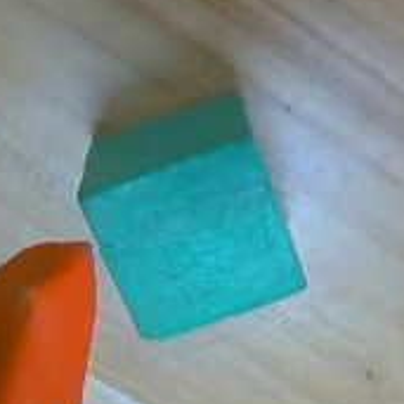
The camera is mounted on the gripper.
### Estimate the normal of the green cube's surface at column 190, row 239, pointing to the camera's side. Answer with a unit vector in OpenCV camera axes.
(0.03, 0.36, -0.93)

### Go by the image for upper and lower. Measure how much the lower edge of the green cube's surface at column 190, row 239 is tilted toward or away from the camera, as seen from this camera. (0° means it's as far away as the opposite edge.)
23° away.

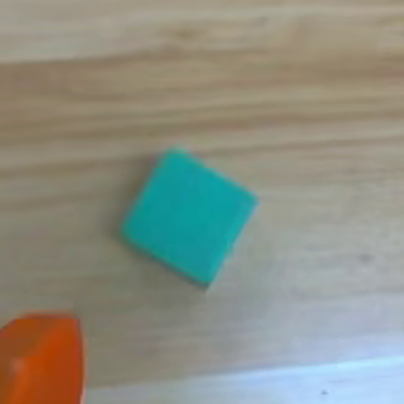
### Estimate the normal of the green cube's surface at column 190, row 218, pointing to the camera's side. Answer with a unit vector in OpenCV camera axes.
(0.04, -0.14, -0.99)

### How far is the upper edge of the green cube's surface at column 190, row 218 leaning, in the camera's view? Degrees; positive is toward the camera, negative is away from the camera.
-7

